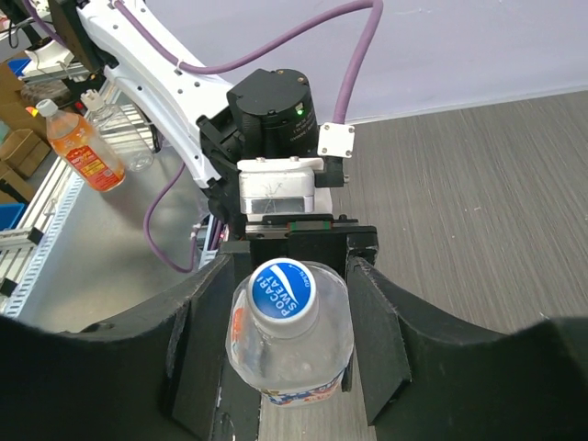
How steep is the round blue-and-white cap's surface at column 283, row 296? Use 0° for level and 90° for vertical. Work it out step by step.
Normal (right, down, forward): [-0.06, -0.28, -0.96]
Up: [-0.22, -0.57, -0.79]
Result: 21 deg.
